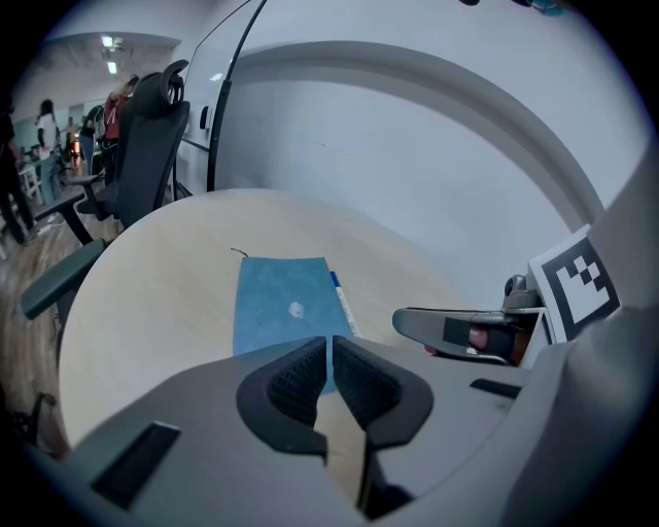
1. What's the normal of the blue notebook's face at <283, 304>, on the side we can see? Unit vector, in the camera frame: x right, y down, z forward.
(0.30, -0.73, -0.62)
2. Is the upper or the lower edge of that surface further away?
The upper edge
